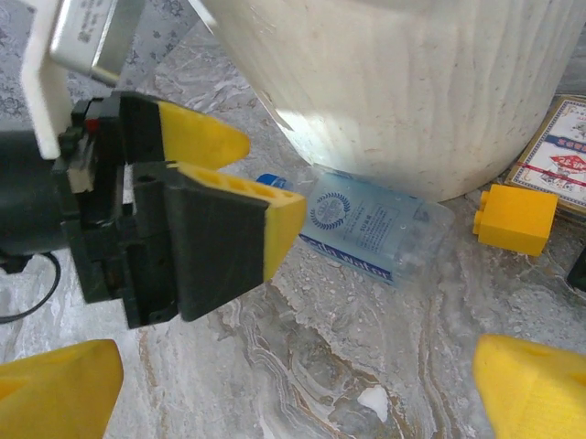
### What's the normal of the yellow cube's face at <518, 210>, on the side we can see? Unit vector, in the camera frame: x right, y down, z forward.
[-0.40, -0.42, -0.82]

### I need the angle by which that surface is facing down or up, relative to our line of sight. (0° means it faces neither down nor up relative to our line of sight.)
Up by 26 deg

